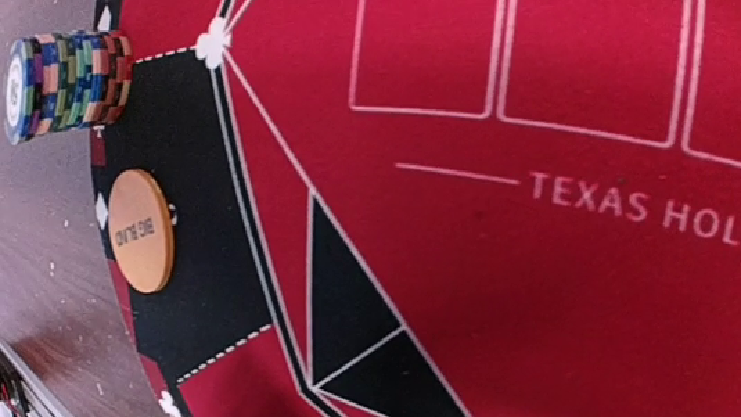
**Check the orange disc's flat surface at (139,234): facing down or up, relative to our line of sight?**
down

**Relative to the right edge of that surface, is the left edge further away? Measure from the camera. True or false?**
true

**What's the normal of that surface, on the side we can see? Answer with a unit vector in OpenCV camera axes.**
(-0.55, 0.11, -0.83)

